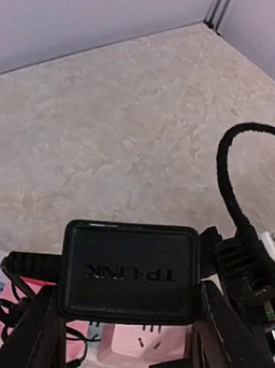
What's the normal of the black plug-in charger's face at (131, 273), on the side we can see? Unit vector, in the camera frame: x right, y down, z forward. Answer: [0.05, -0.26, -0.96]
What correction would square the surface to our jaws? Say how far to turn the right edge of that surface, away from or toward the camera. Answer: turn it toward the camera by 1 deg
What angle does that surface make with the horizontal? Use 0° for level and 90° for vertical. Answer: 24 deg
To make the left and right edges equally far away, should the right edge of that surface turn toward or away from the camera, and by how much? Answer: turn it toward the camera by 2 deg
